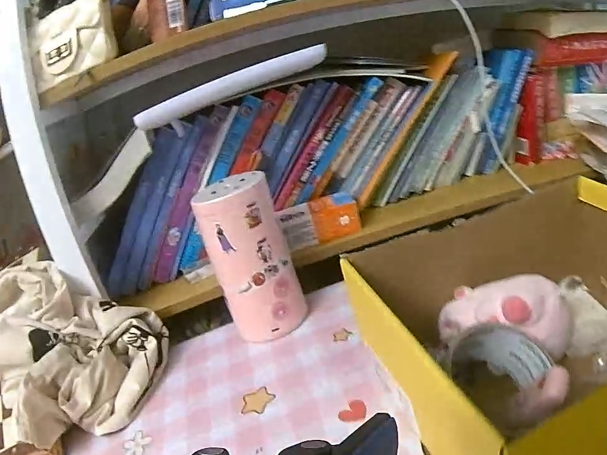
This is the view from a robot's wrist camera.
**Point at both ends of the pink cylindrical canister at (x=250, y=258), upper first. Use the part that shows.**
(x=226, y=178) and (x=278, y=337)

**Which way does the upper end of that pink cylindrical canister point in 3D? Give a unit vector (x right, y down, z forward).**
[-0.26, -0.91, -0.33]

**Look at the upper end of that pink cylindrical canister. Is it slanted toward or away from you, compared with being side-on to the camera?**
toward me

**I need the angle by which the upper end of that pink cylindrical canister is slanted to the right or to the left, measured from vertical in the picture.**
18 degrees to the left

